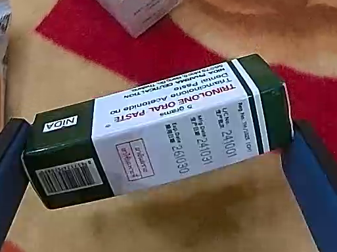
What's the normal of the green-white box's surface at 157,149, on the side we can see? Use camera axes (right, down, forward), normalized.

(0.10, 0.48, -0.87)

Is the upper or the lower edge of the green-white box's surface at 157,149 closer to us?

The upper edge

